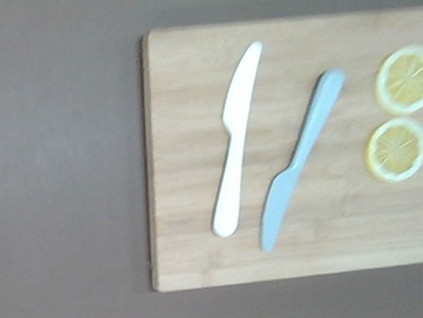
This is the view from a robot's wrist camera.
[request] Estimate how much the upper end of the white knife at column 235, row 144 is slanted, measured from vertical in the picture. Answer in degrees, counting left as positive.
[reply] -7
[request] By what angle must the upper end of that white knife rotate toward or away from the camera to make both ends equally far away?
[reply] Turn it toward the camera by 7 deg.
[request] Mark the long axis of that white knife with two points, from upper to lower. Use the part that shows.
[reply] column 247, row 42 and column 224, row 237
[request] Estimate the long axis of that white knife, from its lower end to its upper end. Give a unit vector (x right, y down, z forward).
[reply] x=0.07, y=-0.99, z=0.09
